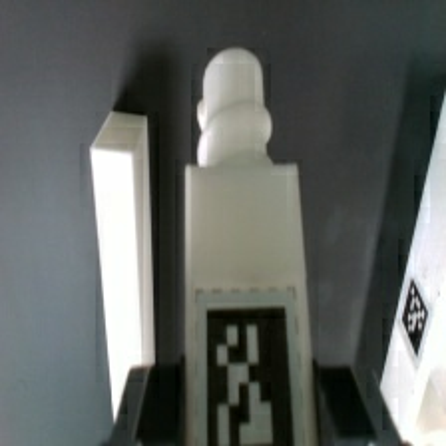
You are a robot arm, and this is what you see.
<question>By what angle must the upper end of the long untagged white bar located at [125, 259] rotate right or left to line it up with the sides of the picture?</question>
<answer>turn it right by 3 degrees</answer>
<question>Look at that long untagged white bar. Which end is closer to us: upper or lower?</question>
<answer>the upper end</answer>
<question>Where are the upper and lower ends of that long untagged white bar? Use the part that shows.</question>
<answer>[117, 112] and [134, 409]</answer>
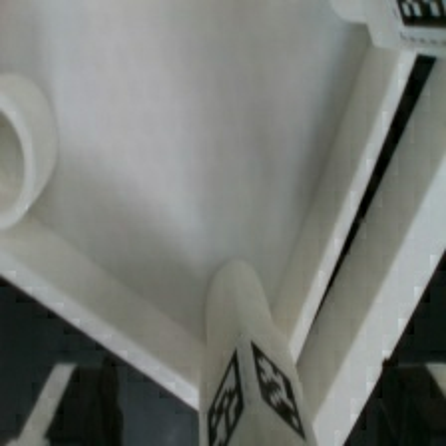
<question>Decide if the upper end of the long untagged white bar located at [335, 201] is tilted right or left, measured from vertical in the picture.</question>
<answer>right</answer>
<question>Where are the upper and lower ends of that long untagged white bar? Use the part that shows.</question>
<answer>[395, 39] and [283, 344]</answer>
